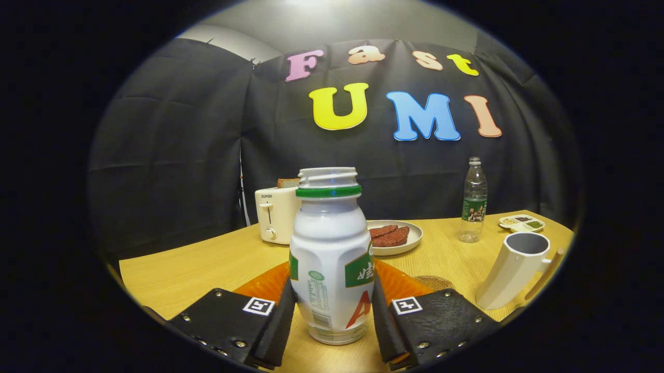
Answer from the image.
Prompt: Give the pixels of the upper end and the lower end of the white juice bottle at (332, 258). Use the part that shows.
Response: (330, 167) and (336, 344)

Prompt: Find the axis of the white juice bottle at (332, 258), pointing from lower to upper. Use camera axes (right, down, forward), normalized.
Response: x=-0.02, y=-1.00, z=0.08

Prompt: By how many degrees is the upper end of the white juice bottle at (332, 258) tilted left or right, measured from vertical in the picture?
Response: Left by 2°.

